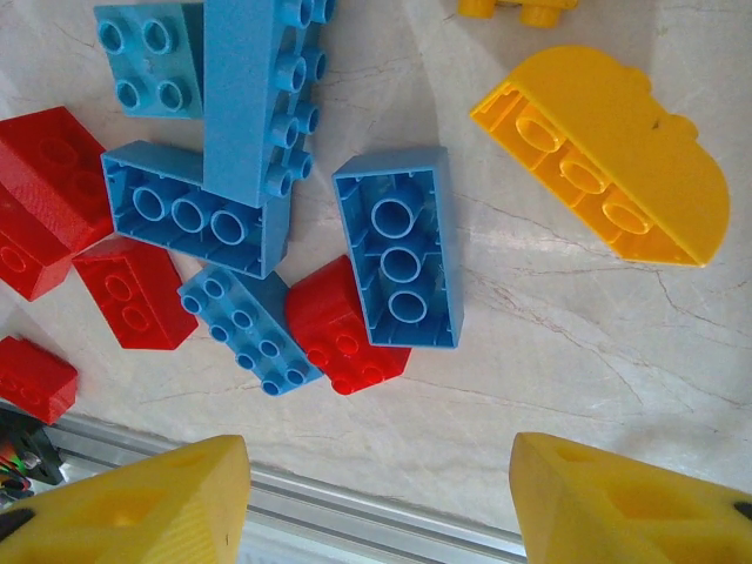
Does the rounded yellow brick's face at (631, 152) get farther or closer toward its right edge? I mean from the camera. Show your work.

Normal (right, down, forward): x=0.08, y=0.10, z=-0.99
Result: Farther

